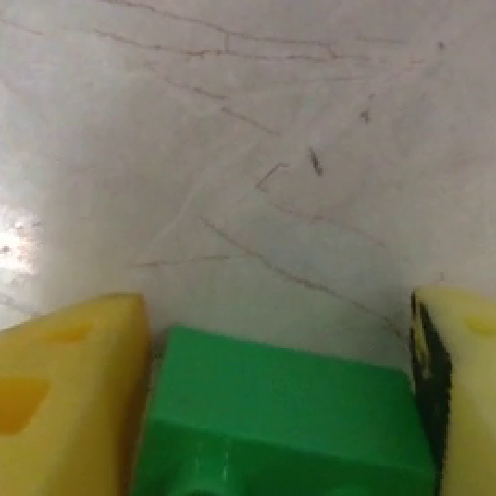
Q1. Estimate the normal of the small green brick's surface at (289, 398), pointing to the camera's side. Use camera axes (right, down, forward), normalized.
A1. x=0.19, y=-0.91, z=-0.37

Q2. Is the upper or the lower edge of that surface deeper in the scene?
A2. Upper.

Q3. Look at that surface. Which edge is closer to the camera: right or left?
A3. Left.

